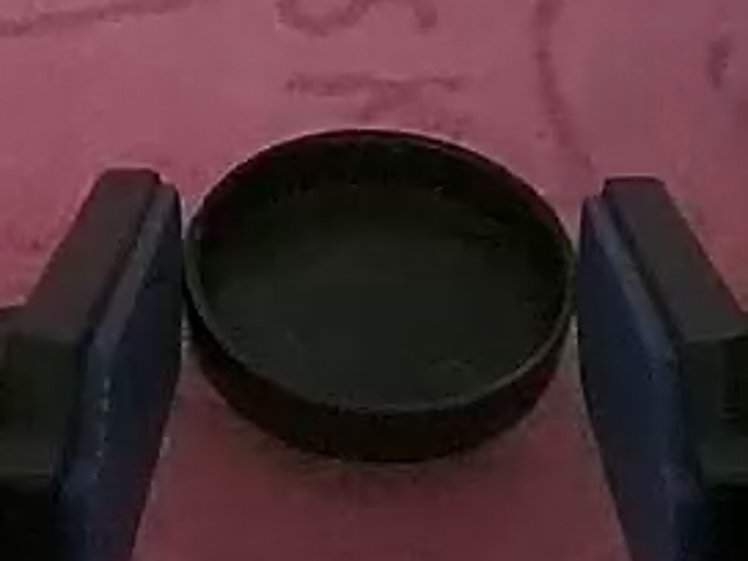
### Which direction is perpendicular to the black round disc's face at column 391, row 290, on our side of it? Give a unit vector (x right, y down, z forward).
x=0.07, y=-0.48, z=-0.87

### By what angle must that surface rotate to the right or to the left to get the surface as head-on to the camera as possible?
Turn it 5 deg to the left

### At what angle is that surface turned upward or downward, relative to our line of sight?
28 deg upward

